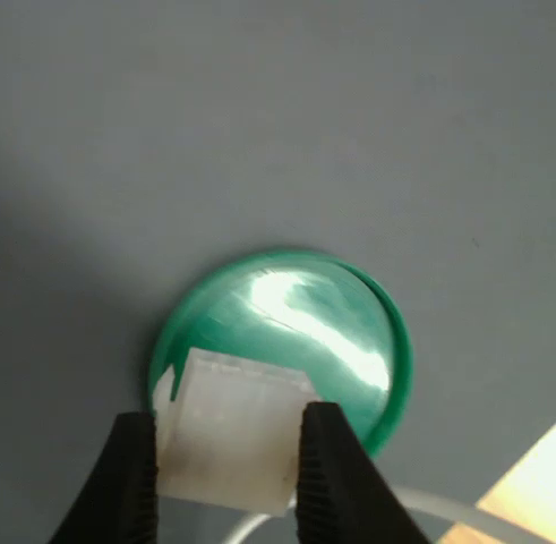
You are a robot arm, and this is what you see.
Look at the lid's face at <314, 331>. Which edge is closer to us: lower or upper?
Upper
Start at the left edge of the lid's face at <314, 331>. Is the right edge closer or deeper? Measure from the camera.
Deeper
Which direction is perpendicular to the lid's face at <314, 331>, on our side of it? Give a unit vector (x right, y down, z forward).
[0.25, 0.17, -0.95]
